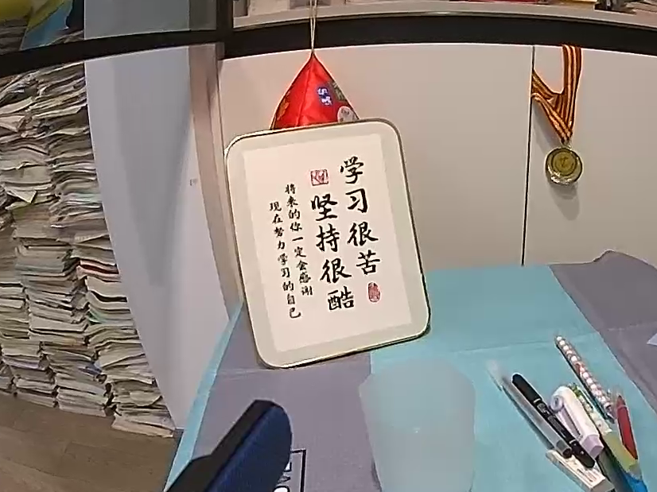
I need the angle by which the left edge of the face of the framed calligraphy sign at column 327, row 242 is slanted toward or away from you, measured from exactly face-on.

Toward me by 6 degrees.

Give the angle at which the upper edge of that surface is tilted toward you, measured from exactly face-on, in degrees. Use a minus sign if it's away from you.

-4

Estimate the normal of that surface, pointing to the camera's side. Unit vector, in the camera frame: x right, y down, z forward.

(0.11, -0.06, -0.99)

